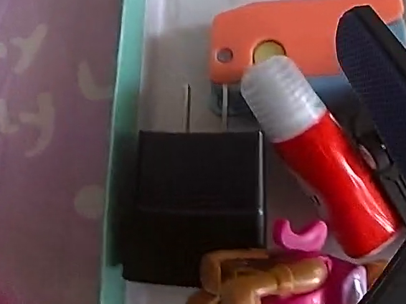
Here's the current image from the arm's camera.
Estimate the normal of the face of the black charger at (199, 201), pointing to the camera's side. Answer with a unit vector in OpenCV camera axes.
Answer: x=-0.17, y=-0.09, z=-0.98
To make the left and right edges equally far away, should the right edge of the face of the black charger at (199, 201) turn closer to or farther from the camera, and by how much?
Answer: turn it 10 deg farther from the camera
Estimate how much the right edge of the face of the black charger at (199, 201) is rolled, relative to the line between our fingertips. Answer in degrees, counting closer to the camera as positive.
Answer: 16
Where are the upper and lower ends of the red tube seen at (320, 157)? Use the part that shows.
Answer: (255, 61) and (384, 249)
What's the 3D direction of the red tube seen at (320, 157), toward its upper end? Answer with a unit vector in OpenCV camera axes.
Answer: x=-0.52, y=-0.85, z=-0.05
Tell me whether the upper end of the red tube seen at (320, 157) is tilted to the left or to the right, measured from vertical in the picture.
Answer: left
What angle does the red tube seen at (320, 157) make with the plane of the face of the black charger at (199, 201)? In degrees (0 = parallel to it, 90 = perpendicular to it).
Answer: 13 deg
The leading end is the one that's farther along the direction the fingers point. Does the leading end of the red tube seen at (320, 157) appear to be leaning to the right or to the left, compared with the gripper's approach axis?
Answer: left
